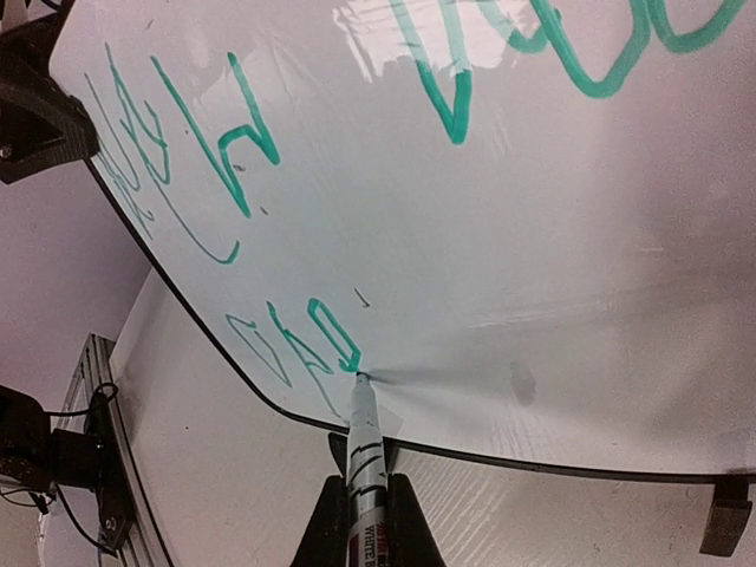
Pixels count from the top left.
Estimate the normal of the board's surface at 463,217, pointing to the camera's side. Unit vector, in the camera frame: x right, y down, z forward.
[-0.43, 0.64, -0.63]

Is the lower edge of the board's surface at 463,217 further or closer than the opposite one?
Further

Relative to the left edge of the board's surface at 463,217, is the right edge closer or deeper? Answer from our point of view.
Closer

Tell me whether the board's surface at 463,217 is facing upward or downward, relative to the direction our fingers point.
Down

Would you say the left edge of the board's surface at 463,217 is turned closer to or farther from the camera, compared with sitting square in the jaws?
Farther

